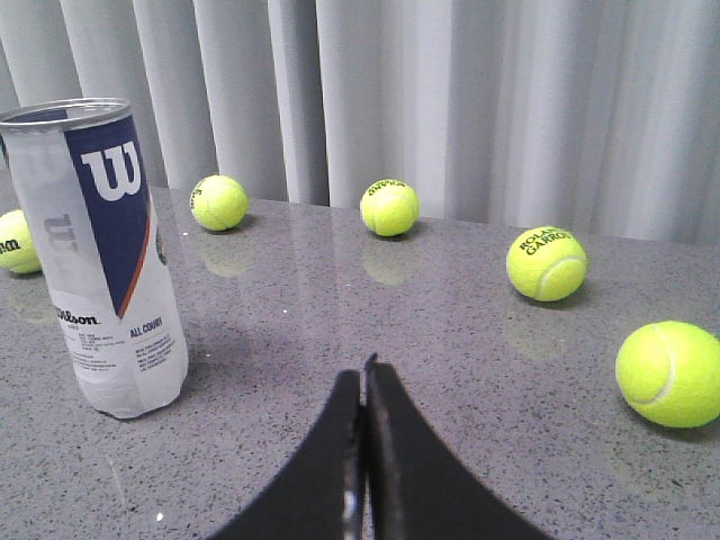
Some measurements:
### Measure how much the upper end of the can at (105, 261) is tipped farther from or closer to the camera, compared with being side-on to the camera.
31° closer.

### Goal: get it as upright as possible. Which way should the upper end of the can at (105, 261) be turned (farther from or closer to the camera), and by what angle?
Turn it 6° farther from the camera.

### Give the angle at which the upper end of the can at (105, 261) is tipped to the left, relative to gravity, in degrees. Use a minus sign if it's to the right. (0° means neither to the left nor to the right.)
0

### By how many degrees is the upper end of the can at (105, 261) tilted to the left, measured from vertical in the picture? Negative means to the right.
16

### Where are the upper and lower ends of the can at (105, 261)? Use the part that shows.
(60, 100) and (147, 412)

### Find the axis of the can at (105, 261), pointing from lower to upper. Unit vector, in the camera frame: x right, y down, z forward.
(0.00, -0.84, -0.54)

